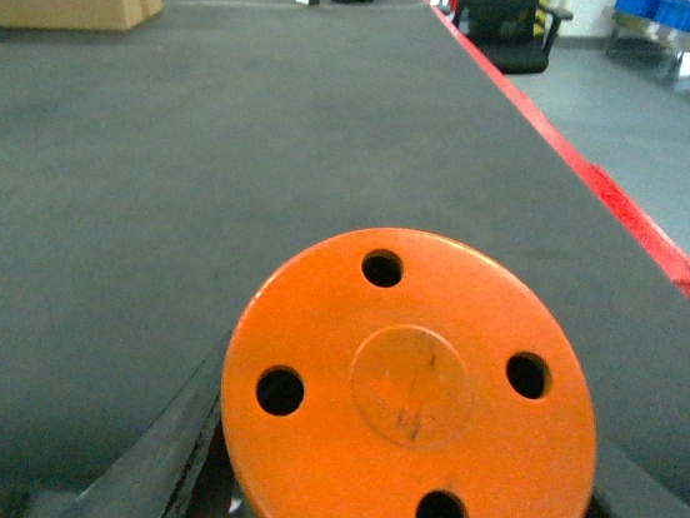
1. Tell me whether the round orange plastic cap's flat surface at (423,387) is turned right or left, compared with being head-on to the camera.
Right
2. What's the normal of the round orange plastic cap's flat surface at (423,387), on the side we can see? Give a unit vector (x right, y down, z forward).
[0.08, -0.23, -0.97]
